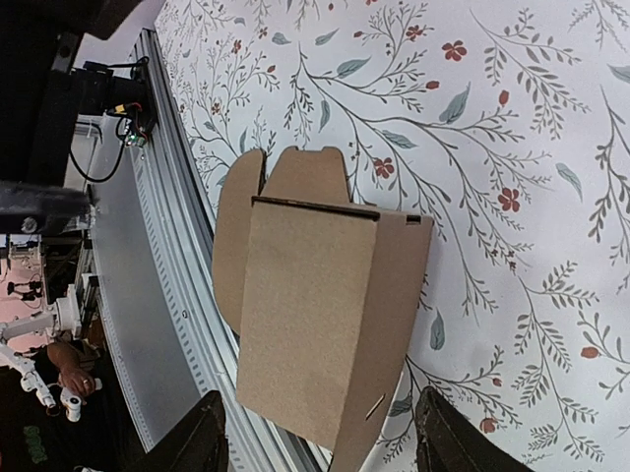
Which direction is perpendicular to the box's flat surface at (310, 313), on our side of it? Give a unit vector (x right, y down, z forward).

(-0.53, 0.02, -0.85)

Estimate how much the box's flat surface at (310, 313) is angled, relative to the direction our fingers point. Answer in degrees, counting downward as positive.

-24

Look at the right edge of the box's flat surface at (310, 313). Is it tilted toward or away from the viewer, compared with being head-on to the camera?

toward

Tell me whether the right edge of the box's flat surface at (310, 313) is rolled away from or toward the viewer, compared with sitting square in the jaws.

toward

